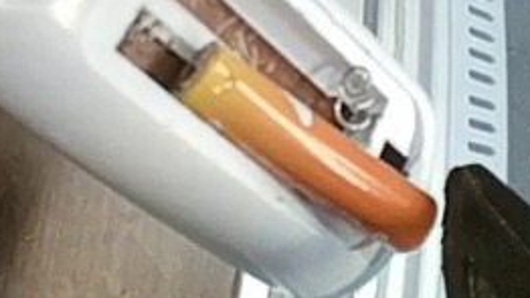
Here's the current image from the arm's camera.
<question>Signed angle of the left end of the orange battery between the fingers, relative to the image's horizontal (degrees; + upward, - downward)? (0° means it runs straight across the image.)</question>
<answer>36</answer>
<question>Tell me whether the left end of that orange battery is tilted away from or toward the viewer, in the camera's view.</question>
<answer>toward</answer>
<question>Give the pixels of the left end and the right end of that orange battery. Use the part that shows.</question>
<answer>[193, 64] and [427, 233]</answer>
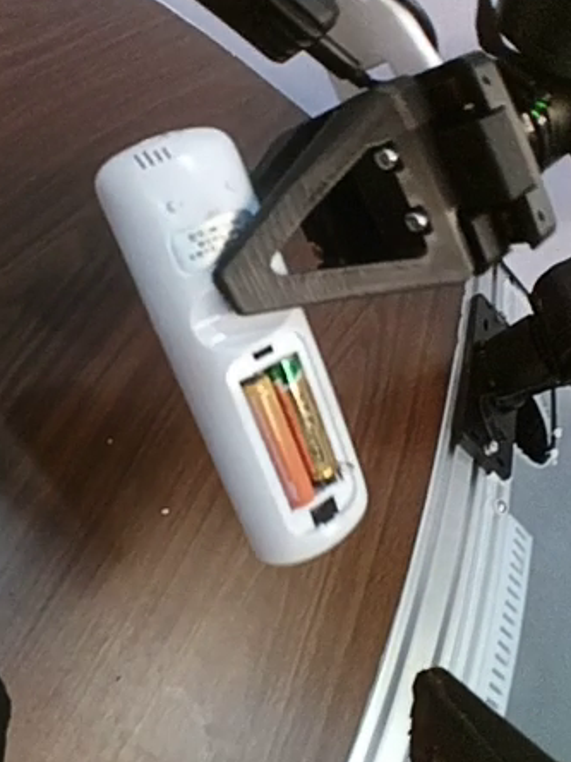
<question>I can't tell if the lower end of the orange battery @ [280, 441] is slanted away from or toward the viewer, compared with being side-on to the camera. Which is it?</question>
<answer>away</answer>
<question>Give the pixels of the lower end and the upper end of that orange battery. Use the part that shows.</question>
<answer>[306, 504] and [254, 378]</answer>
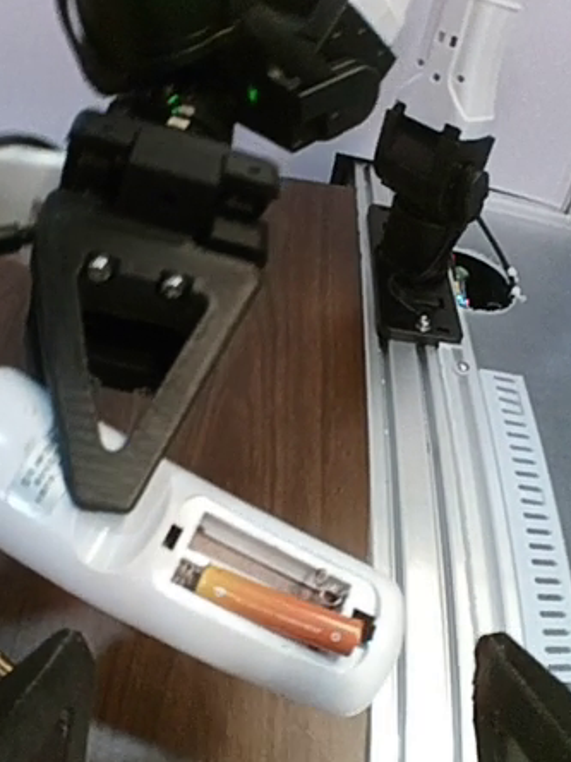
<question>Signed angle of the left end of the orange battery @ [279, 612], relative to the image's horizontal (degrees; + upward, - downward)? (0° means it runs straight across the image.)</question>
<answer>24</answer>
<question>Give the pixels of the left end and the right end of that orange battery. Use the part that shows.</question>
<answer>[199, 576] and [360, 646]</answer>
